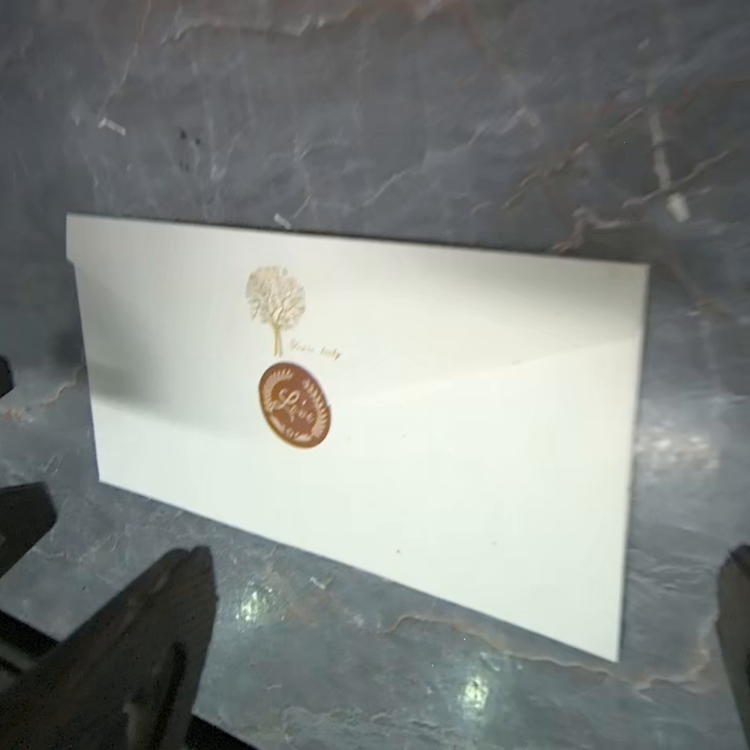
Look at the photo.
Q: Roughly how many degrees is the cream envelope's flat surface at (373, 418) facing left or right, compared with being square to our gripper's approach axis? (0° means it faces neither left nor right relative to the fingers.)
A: 22 degrees left.
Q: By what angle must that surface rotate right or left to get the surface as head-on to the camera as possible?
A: Turn it 34 degrees right.
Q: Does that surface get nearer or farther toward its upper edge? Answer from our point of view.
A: Nearer.
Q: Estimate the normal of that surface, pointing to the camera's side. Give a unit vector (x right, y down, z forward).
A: (-0.52, 0.35, -0.78)
